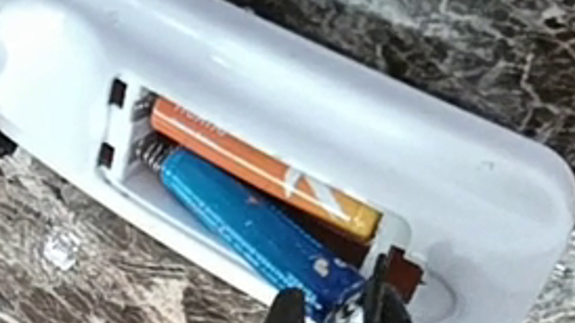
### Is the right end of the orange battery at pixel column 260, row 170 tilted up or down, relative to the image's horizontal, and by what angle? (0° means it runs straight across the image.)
28° down

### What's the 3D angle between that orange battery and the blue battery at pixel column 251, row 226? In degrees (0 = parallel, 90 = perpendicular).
13°

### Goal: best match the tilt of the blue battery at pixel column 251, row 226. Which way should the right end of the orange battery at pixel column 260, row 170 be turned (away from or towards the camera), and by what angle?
Turn it 10° towards the camera

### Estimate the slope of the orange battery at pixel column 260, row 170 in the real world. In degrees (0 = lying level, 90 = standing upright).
1°

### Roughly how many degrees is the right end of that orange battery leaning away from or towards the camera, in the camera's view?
17° towards

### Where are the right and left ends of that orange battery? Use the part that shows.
column 376, row 228 and column 148, row 106

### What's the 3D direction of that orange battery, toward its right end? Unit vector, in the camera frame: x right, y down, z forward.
[0.86, 0.45, -0.25]

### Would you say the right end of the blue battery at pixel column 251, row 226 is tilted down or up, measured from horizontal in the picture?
Down

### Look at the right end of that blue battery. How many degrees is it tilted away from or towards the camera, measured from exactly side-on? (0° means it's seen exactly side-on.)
25° towards

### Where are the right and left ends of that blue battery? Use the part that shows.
column 358, row 307 and column 147, row 141

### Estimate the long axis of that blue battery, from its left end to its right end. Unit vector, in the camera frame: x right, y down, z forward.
[0.73, 0.53, -0.43]

